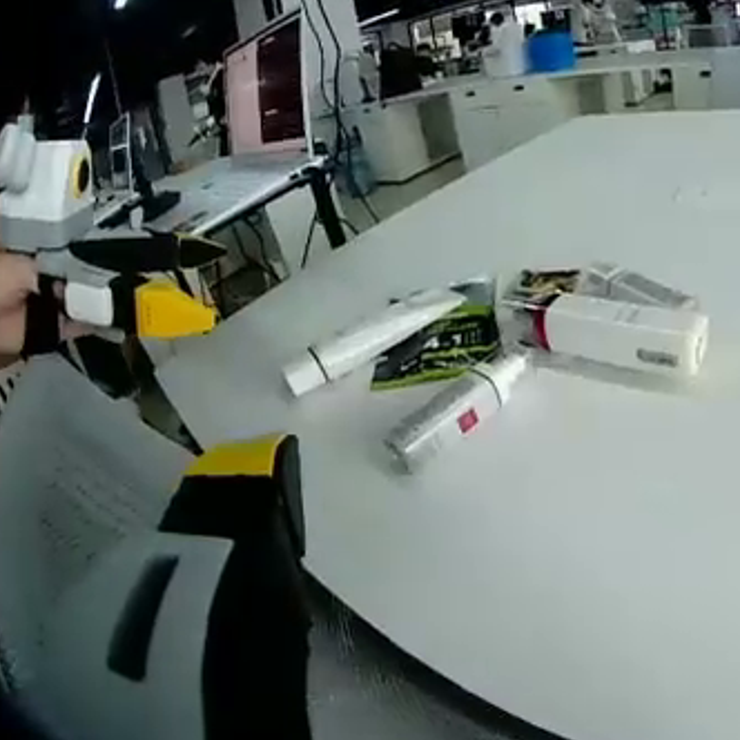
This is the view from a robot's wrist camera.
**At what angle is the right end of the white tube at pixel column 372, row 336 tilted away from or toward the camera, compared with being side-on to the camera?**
16 deg away from the camera

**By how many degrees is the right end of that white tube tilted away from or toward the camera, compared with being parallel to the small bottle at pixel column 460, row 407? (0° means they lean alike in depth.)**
3 deg toward the camera

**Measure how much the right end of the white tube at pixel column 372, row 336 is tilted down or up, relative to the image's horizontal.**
29 deg up

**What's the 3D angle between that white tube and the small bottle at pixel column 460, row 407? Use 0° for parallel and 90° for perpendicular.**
3 deg

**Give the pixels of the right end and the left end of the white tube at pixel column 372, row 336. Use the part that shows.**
column 459, row 287 and column 287, row 384

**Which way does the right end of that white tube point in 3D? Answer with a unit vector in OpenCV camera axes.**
x=0.84, y=-0.50, z=0.22

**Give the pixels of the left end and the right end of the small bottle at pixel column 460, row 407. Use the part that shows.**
column 394, row 457 and column 527, row 355

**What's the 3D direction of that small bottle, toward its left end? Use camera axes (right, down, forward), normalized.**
x=-0.81, y=0.51, z=-0.27

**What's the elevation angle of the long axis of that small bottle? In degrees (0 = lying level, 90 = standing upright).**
3 deg

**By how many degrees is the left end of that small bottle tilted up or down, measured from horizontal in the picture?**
37 deg down

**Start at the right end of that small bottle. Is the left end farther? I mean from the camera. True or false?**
false

